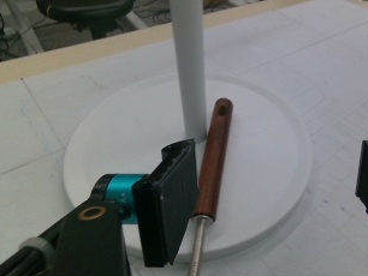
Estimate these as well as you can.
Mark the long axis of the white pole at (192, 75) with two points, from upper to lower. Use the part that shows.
(186, 0) and (197, 142)
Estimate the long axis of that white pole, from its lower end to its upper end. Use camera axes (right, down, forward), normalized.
x=-0.08, y=-0.71, z=-0.70
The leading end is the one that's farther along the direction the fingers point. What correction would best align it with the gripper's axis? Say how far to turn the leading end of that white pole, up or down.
turn it up by 62°
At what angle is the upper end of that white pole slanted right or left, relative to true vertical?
right by 1°
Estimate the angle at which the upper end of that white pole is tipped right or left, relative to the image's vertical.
left by 4°
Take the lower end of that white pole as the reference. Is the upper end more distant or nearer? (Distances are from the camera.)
nearer
